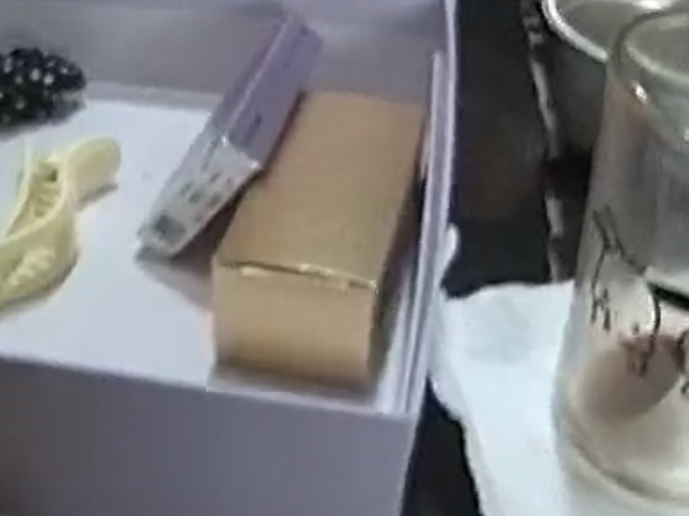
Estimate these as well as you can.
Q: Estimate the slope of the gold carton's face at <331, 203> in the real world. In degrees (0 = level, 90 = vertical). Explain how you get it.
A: Normal (right, down, forward): x=0.06, y=-0.80, z=-0.60
Up: x=0.08, y=-0.79, z=-0.60
Result: 1 deg.
